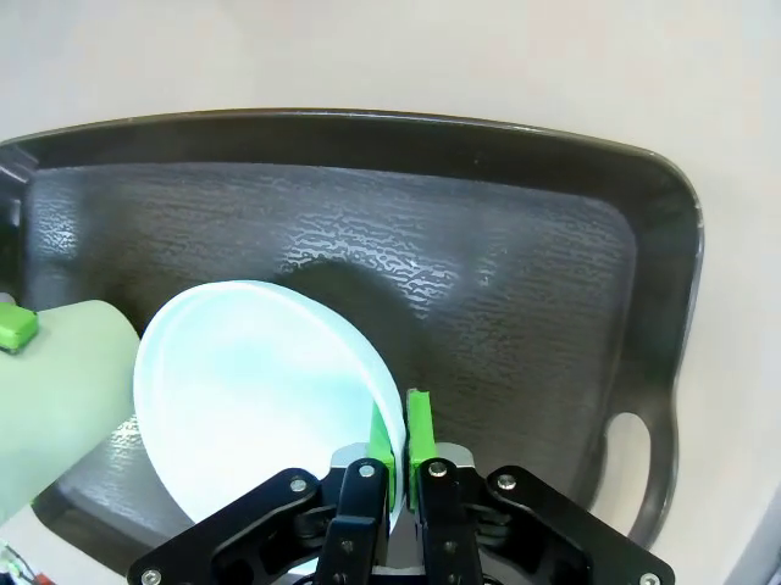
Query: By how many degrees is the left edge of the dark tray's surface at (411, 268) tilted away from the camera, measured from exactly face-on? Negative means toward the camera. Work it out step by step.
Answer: Normal (right, down, forward): (-0.18, 0.17, -0.97)
Result: 8
